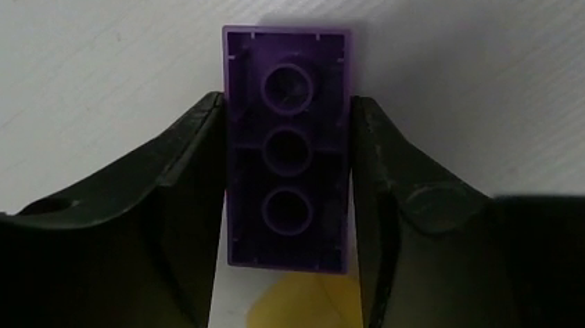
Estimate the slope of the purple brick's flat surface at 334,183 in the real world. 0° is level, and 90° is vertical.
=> 11°
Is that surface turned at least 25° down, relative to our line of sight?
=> No
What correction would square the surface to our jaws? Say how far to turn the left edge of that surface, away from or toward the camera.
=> Turn it 1° toward the camera
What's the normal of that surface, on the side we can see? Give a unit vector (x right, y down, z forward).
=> (-0.06, 0.23, -0.97)
